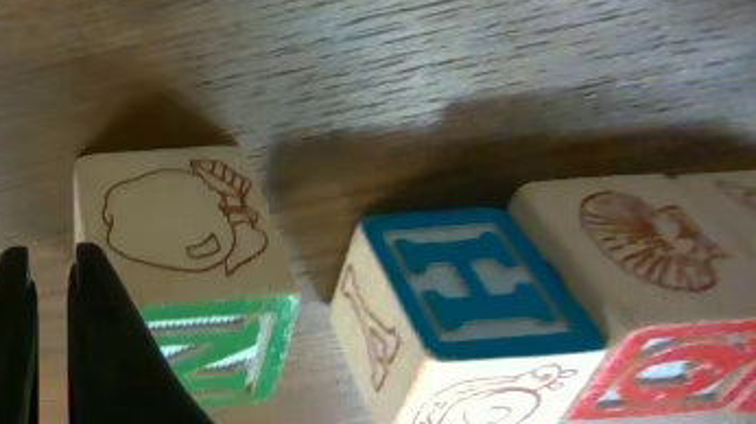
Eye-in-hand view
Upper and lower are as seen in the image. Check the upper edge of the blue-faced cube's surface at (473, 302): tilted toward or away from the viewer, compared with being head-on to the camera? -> Away from the viewer.
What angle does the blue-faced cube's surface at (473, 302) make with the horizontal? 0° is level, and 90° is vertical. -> 89 degrees.
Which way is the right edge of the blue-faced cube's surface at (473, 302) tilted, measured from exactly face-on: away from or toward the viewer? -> Away from the viewer.
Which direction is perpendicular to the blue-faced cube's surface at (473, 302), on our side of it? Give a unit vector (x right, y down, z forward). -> [0.22, -0.65, -0.73]
